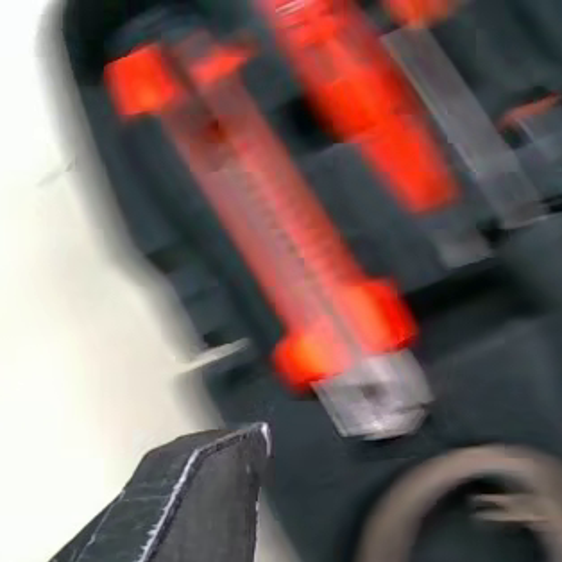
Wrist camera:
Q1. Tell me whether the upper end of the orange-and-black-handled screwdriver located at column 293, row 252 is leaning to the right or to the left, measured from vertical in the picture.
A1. Left

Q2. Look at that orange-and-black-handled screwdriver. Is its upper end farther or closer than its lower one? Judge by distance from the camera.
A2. Farther

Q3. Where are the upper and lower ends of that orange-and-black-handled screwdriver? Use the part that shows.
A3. column 167, row 31 and column 399, row 438

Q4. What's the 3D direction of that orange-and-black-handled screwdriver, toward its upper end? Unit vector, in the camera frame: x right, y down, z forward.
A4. [-0.40, -0.74, 0.53]

